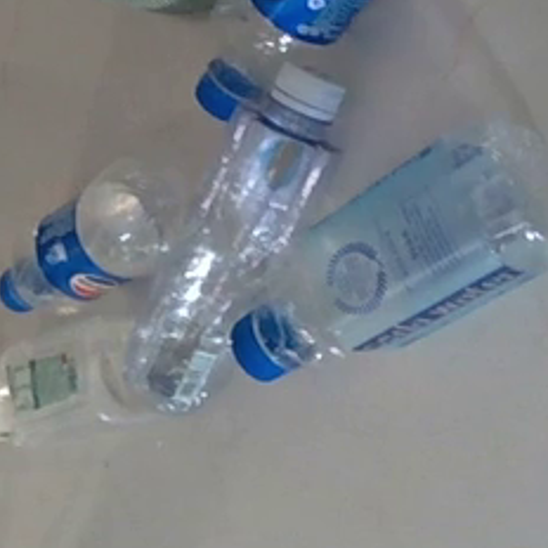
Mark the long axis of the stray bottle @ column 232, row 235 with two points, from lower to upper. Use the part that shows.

column 141, row 398 and column 320, row 76

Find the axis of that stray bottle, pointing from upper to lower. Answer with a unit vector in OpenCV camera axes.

(-0.48, 0.84, 0.26)

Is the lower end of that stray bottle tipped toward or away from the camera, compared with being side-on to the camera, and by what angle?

Away by 15 degrees.

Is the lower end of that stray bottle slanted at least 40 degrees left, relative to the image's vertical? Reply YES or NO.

NO

